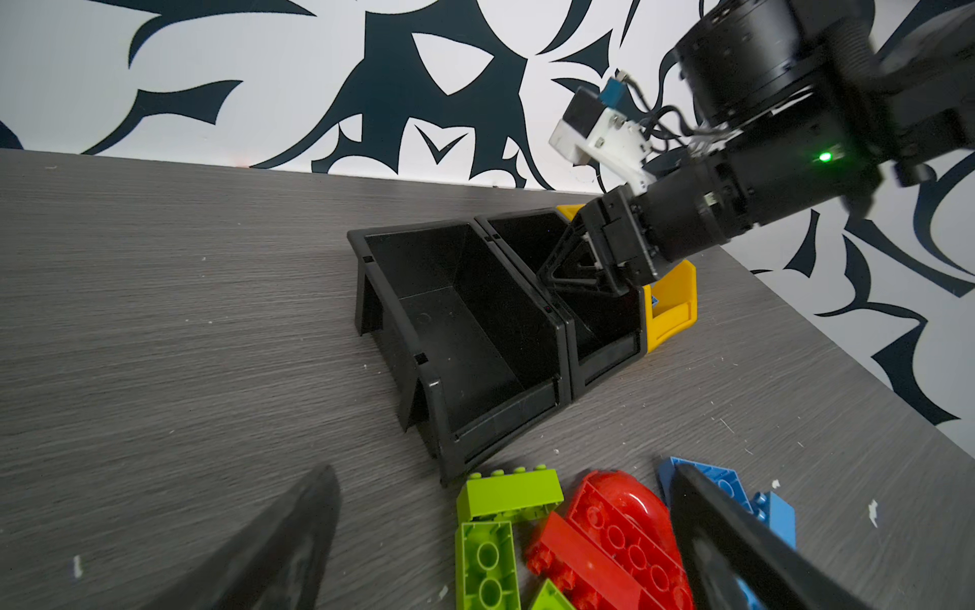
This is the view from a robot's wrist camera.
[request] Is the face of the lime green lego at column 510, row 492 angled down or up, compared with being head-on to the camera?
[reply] up
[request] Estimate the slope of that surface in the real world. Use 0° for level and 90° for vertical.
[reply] 1°
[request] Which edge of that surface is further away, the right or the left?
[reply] the right edge
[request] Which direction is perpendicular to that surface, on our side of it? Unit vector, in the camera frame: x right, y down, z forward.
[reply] x=0.28, y=-0.69, z=-0.67
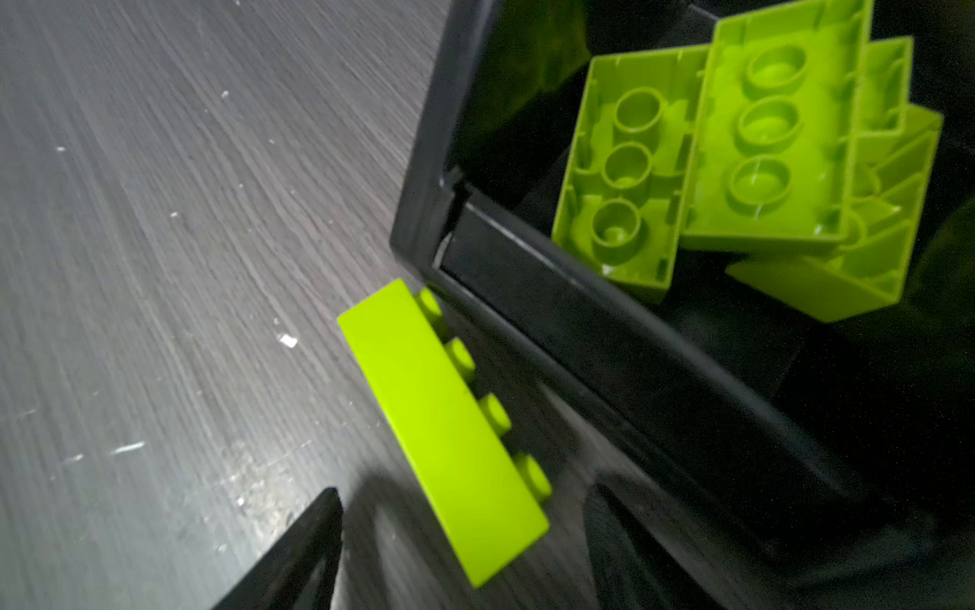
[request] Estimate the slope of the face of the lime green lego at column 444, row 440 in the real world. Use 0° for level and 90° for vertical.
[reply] 1°
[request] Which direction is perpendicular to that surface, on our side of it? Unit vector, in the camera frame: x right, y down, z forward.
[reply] x=0.00, y=-0.31, z=-0.95
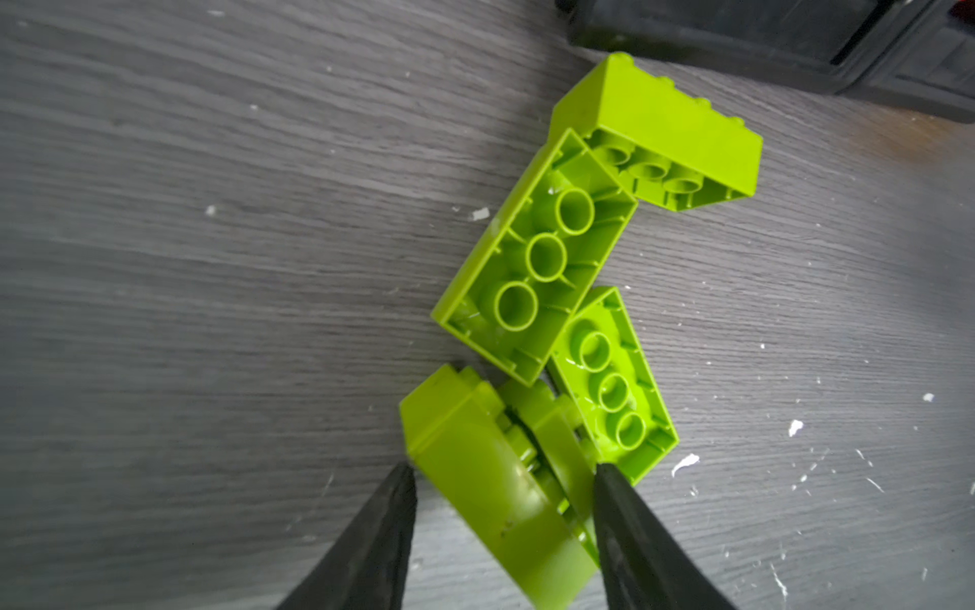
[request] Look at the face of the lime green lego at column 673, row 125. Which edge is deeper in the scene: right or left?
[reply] the right edge
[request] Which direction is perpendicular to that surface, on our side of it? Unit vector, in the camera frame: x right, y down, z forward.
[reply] x=0.31, y=0.10, z=-0.95
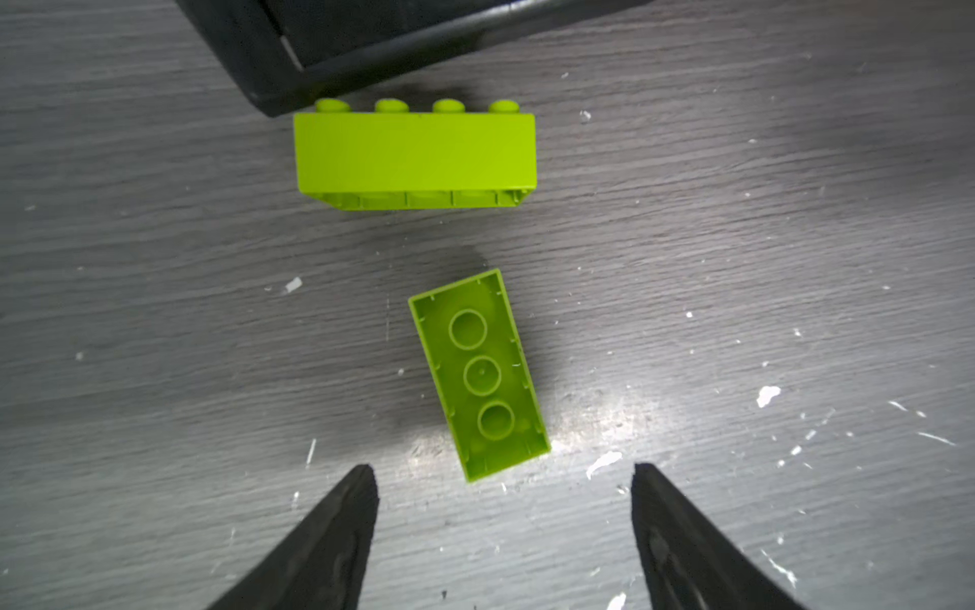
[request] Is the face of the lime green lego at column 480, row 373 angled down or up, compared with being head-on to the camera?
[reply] down
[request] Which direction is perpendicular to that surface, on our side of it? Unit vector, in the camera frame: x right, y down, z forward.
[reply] x=0.04, y=0.15, z=-0.99
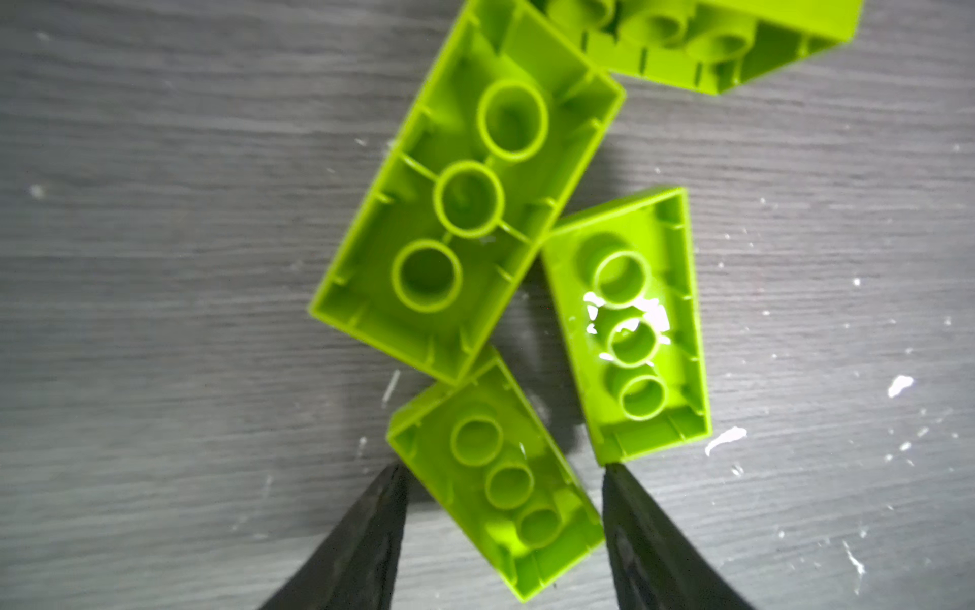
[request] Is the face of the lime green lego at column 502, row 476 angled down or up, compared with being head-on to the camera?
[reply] down
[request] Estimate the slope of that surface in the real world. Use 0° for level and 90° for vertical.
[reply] 1°
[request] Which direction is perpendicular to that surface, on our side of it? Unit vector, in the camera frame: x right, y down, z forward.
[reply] x=0.13, y=0.25, z=-0.96
